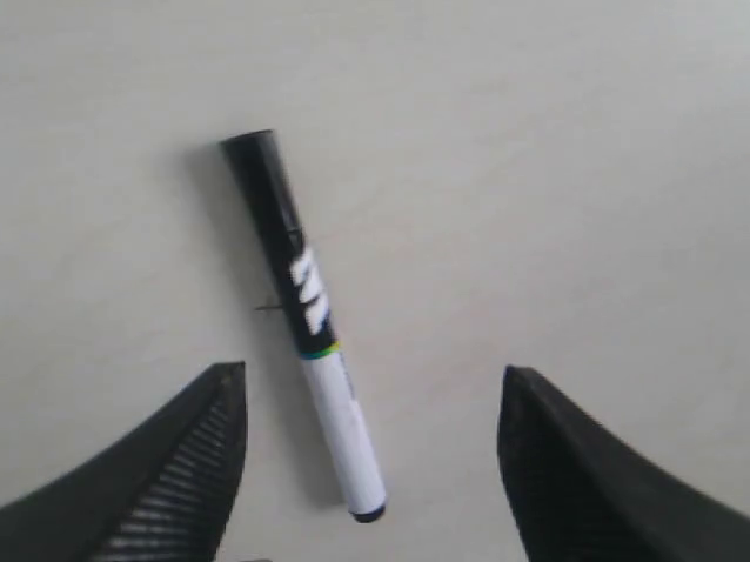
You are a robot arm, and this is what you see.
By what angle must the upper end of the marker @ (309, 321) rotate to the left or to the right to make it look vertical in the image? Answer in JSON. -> {"turn": "right", "degrees": 18}
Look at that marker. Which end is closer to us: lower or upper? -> the upper end
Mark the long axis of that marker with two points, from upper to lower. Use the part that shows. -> (248, 133) and (373, 520)
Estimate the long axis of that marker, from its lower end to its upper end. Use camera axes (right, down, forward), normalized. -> x=-0.25, y=-0.91, z=-0.34
